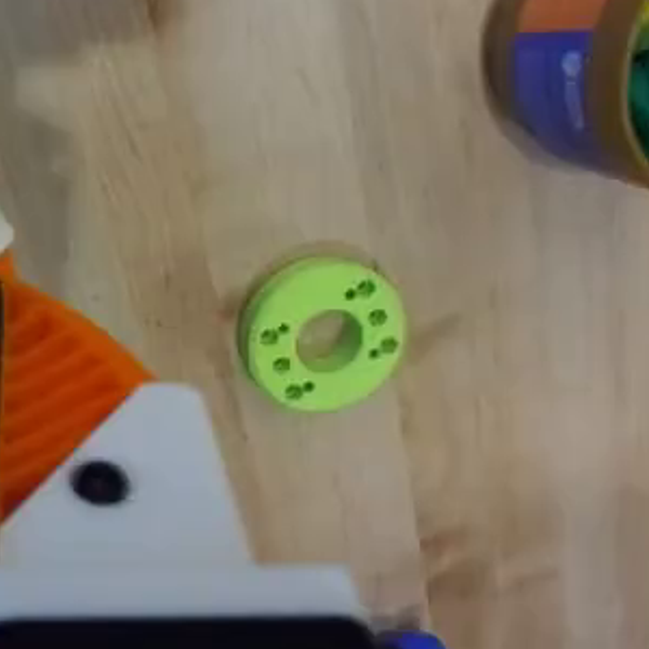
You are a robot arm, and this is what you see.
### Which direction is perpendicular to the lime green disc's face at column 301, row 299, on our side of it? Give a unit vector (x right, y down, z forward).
[0.44, 0.35, -0.83]

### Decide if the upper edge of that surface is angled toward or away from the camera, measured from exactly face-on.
toward

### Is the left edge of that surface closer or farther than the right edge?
closer

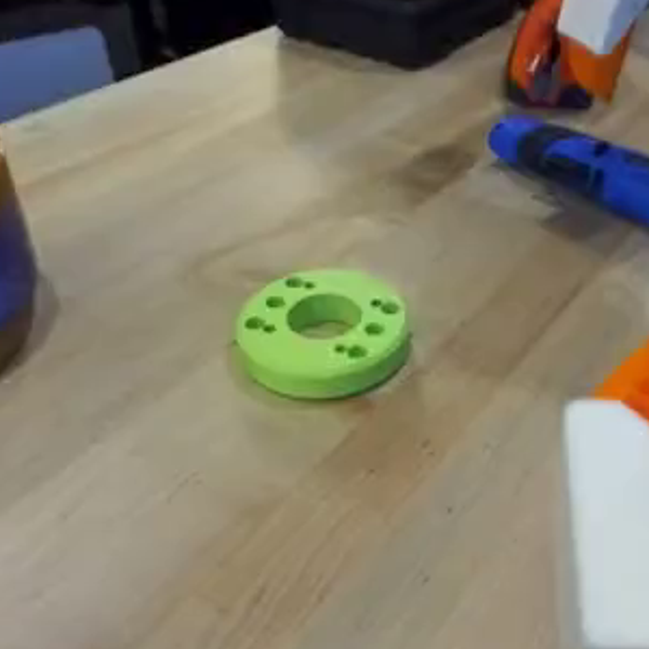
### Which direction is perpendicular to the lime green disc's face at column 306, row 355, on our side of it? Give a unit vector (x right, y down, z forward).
[-0.08, -0.77, -0.64]

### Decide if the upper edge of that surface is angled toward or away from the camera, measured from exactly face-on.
away

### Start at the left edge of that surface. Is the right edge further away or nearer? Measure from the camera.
nearer

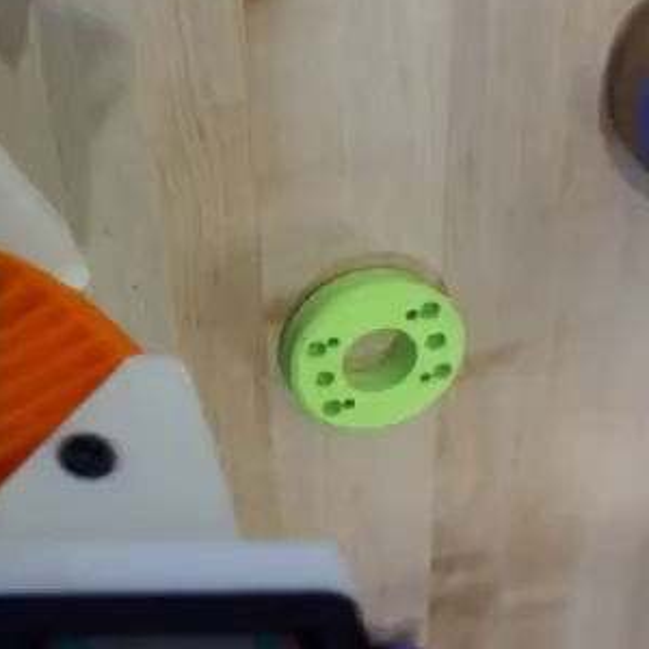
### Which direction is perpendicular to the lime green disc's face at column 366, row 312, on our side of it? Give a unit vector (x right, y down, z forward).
[0.40, 0.47, -0.79]

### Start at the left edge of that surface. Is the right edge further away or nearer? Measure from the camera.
further away

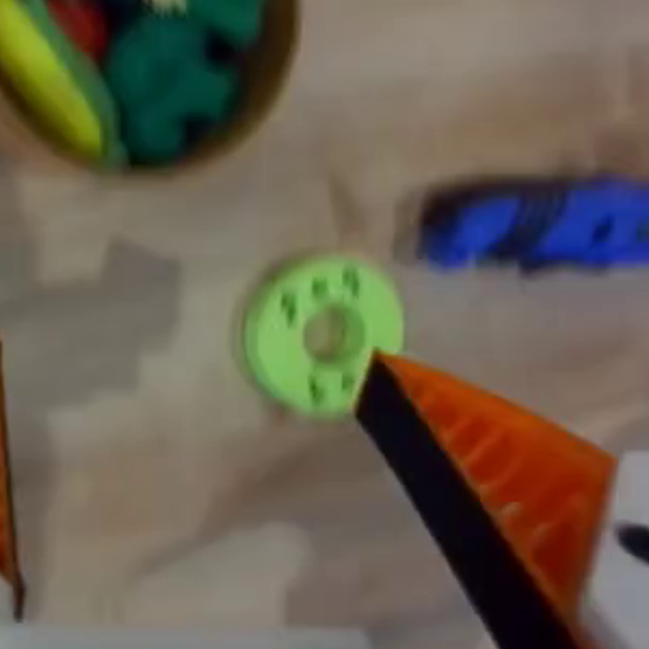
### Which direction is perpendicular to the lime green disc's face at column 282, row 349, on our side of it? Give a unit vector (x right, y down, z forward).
[0.52, 0.12, -0.85]

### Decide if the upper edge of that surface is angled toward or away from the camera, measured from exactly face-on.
toward

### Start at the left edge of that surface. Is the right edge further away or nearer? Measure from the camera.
further away

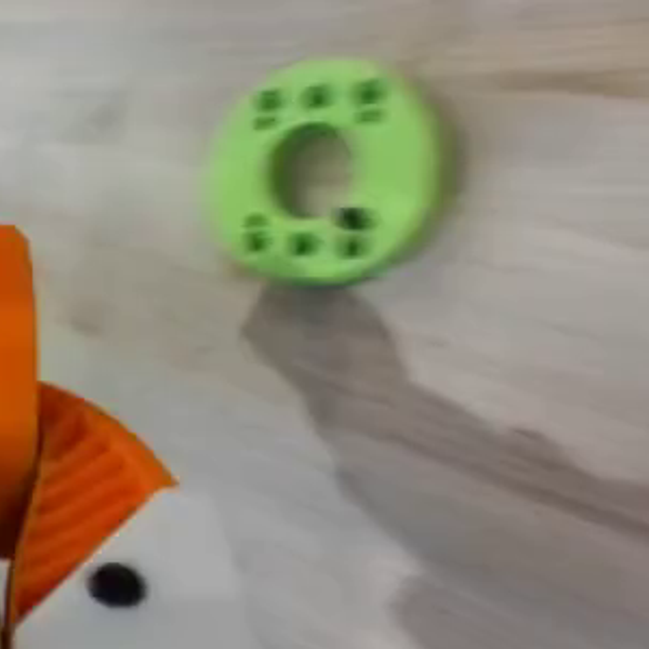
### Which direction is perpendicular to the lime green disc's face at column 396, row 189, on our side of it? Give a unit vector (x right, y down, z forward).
[-0.32, -0.06, -0.94]

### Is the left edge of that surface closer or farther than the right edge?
farther

